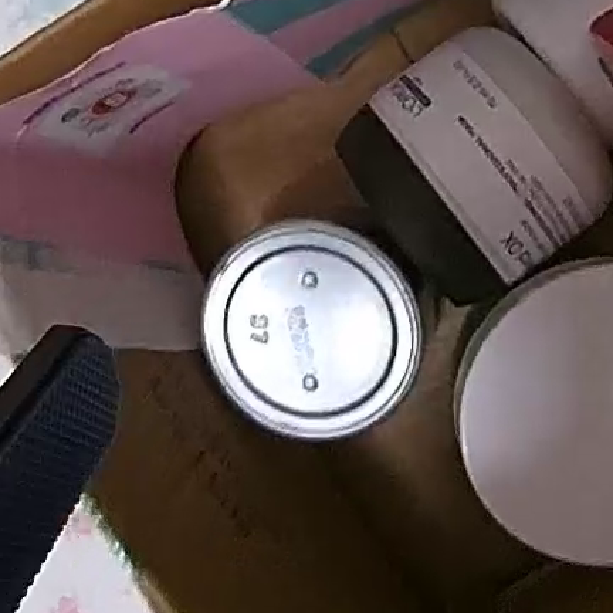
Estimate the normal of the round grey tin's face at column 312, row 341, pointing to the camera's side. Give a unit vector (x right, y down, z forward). [-0.20, 0.14, -0.97]
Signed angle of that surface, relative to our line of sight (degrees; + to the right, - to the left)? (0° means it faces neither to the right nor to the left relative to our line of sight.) -12
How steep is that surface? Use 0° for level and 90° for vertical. 2°
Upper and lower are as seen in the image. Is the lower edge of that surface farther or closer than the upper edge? farther
